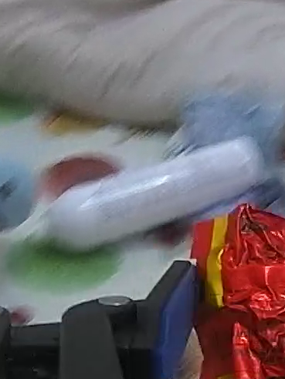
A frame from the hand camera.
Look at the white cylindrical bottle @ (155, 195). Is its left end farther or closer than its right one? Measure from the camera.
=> closer
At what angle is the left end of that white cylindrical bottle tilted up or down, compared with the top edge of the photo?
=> 20° down
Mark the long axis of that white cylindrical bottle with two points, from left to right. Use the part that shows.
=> (48, 233) and (262, 156)
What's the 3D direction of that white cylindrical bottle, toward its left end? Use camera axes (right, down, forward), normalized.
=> x=-0.90, y=0.32, z=-0.30
